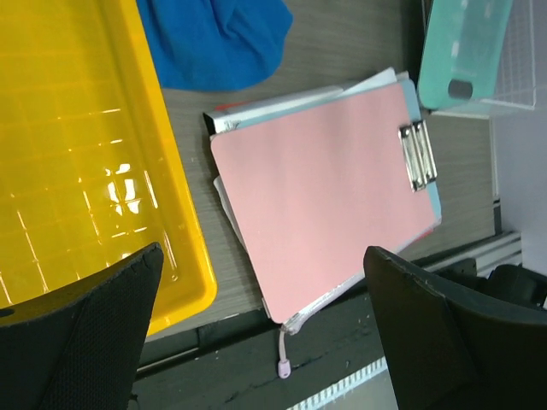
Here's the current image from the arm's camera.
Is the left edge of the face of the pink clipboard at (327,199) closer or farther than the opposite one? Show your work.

Normal (right, down, forward): x=0.50, y=0.00, z=-0.86
Result: Closer.

